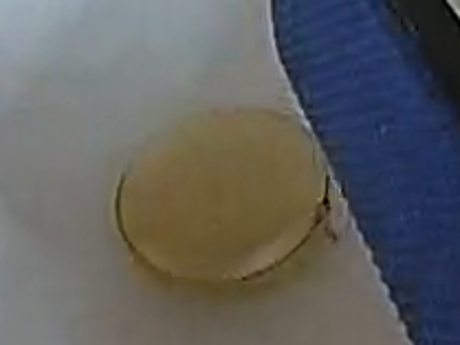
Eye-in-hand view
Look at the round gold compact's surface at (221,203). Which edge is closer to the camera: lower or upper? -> the lower edge
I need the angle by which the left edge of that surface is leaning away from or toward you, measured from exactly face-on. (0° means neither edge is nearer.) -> away from me by 10°
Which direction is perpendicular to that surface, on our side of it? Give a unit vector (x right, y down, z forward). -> (-0.15, -0.46, -0.87)
